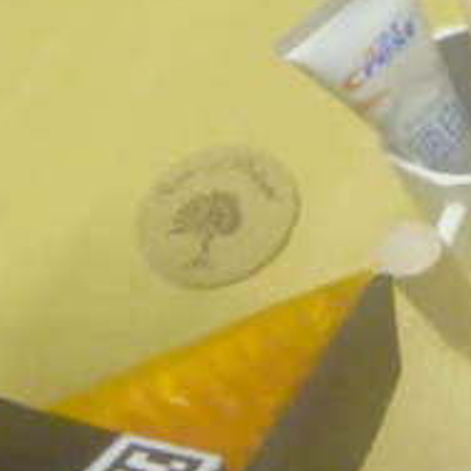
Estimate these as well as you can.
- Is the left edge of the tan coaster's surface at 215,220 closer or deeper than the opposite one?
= deeper
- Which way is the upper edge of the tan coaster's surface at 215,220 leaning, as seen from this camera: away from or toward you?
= away
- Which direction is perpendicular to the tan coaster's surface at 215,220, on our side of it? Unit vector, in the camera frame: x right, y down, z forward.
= (-0.45, -0.45, -0.77)
